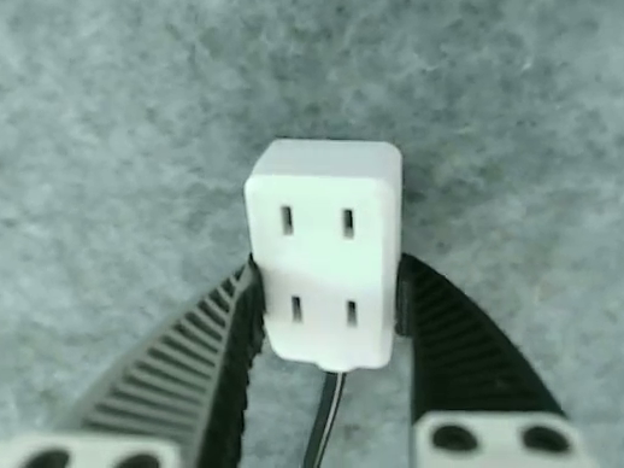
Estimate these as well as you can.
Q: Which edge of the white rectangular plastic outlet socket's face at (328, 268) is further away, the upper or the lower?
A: lower
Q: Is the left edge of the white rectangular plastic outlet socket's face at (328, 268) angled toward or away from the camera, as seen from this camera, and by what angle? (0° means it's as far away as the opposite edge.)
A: 12° away
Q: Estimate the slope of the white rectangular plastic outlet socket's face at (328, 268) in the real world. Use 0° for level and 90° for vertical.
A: 11°
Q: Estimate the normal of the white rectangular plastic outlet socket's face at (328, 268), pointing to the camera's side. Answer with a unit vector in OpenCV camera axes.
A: (-0.20, 0.49, -0.85)
